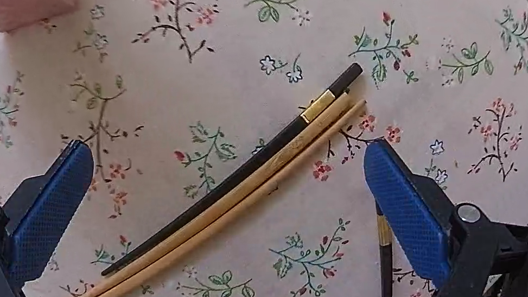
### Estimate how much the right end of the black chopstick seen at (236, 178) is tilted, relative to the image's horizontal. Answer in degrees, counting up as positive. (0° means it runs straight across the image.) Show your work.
Ends: right (359, 65); left (102, 275)
Result: 39

